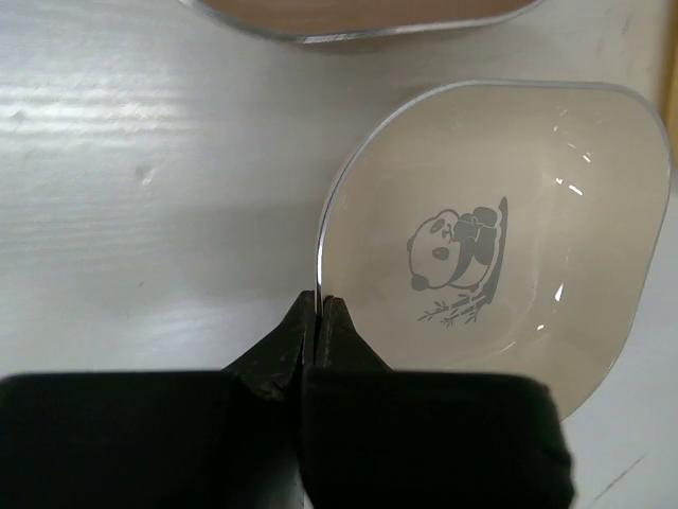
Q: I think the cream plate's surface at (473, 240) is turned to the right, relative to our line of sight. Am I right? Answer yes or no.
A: yes
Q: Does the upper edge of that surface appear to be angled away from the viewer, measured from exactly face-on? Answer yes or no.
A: no
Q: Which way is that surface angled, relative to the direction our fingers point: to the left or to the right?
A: right
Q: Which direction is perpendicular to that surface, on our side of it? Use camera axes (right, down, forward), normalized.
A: [0.26, 0.31, -0.91]
